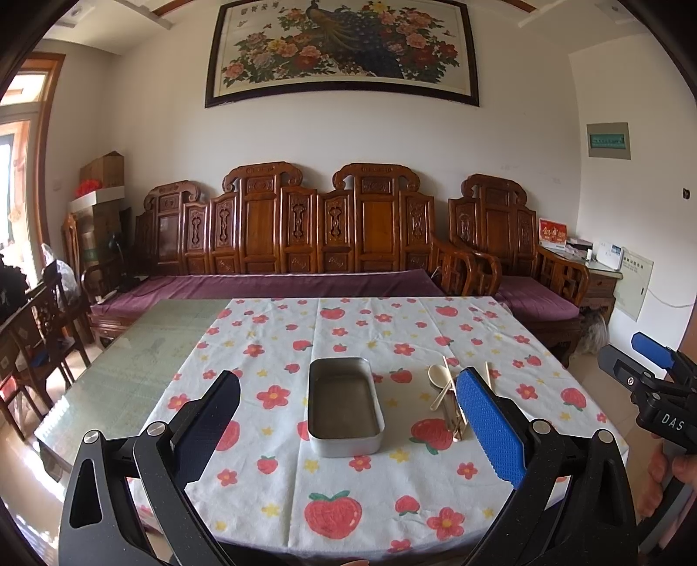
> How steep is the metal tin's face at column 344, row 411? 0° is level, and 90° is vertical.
1 deg.
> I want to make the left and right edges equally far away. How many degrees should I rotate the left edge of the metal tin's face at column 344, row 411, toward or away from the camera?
Turn it away from the camera by 1 deg.
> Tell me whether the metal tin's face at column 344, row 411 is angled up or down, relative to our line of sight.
Up.
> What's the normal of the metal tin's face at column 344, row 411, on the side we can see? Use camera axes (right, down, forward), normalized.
[0.02, -0.93, -0.37]
